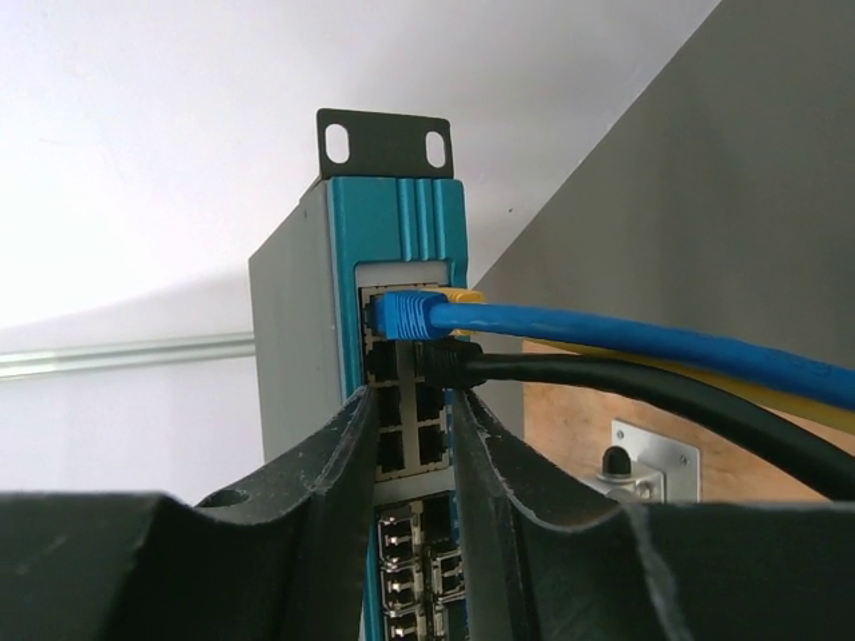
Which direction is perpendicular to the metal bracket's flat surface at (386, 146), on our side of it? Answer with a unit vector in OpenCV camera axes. (0.38, -0.05, -0.92)
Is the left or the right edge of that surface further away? The right edge
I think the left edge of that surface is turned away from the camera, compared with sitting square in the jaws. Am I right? No
